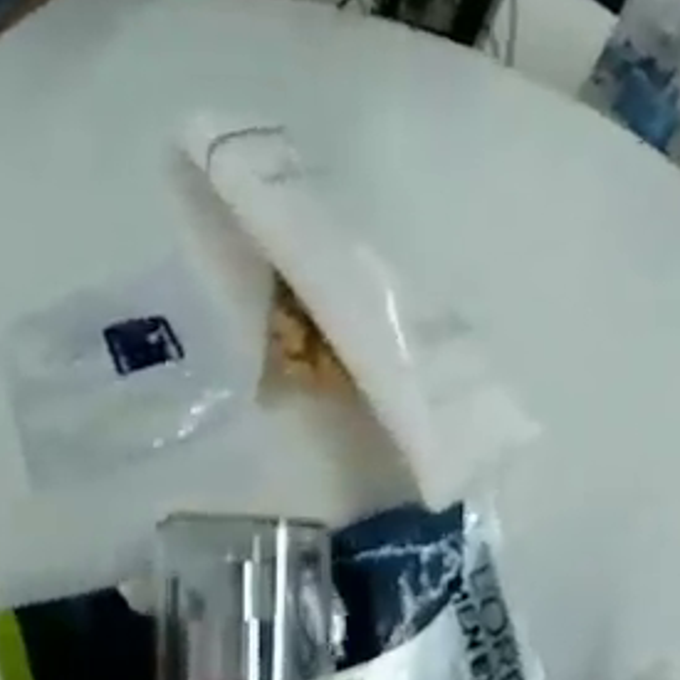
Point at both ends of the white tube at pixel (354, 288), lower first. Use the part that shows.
(493, 476) and (192, 121)
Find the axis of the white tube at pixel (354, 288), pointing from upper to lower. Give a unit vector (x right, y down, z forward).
(0.57, 0.75, -0.35)
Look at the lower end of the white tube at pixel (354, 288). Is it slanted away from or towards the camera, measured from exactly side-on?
towards
